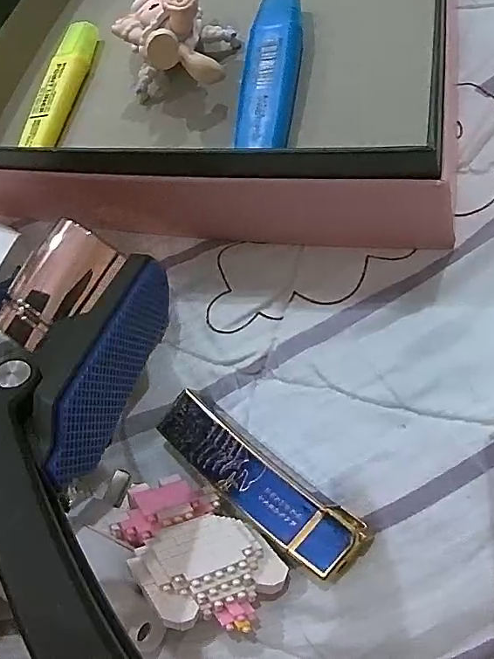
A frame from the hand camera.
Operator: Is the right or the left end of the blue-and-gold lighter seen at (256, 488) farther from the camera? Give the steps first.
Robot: Ends: right (351, 563); left (169, 404)
Axis, left to right (right, down, forward): (0.66, 0.55, -0.51)
Result: the left end
